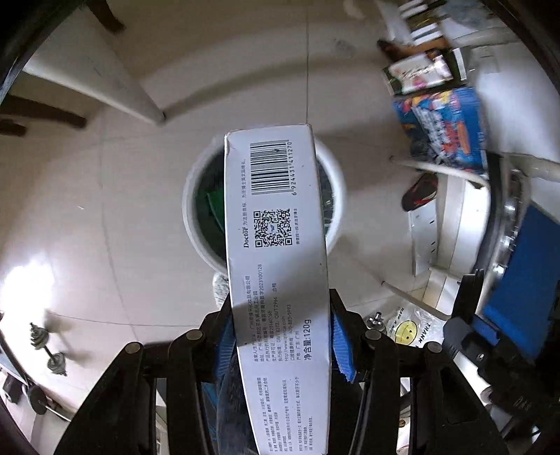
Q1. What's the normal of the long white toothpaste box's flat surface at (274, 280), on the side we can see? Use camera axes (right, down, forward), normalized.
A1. (-0.03, -0.14, -0.99)

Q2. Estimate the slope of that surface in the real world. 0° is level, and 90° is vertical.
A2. 27°

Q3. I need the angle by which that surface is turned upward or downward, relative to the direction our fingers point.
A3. 21° up

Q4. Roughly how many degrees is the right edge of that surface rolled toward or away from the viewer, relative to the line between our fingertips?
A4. 2° toward

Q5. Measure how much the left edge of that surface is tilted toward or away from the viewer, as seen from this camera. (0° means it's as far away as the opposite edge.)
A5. 3° away

